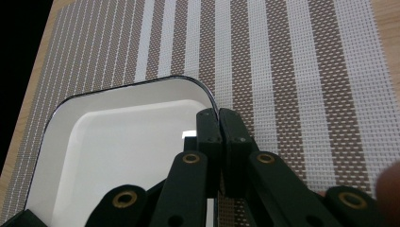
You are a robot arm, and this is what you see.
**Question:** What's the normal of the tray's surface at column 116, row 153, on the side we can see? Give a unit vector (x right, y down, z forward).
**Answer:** (-0.43, -0.27, -0.86)

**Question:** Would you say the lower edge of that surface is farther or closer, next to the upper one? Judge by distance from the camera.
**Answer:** closer

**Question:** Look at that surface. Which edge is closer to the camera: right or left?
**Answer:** right

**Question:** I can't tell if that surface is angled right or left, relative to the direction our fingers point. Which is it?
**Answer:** left

